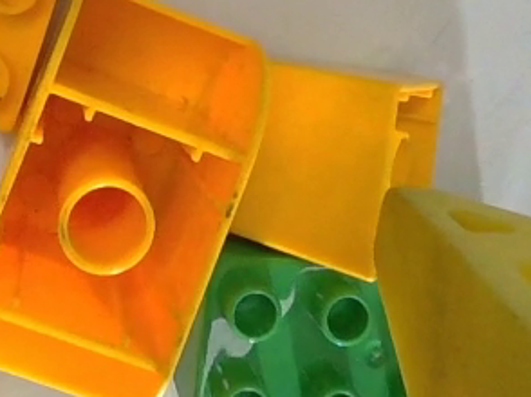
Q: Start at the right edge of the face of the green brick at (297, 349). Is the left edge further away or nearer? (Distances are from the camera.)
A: nearer
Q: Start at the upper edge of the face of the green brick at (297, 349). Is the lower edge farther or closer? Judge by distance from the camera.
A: farther
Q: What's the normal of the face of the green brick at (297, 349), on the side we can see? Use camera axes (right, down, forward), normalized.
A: x=0.33, y=0.25, z=-0.91
